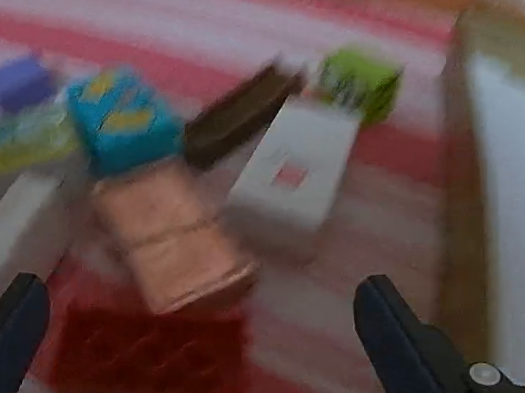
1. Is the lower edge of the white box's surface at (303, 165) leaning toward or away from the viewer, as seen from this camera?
toward
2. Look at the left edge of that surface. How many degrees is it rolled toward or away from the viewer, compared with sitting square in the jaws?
away by 2 degrees
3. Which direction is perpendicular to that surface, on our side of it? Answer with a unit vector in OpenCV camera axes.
x=0.06, y=-0.68, z=-0.73
